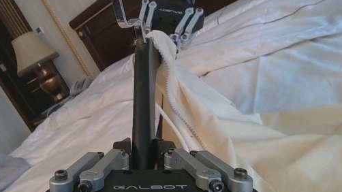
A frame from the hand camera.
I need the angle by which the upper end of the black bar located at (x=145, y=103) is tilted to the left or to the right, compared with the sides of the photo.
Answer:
3° right
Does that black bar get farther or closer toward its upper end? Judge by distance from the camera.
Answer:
Farther
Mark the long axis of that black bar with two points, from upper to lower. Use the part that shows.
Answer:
(x=148, y=39) and (x=141, y=169)
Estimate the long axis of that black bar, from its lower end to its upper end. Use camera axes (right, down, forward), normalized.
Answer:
[-0.02, -0.78, 0.63]
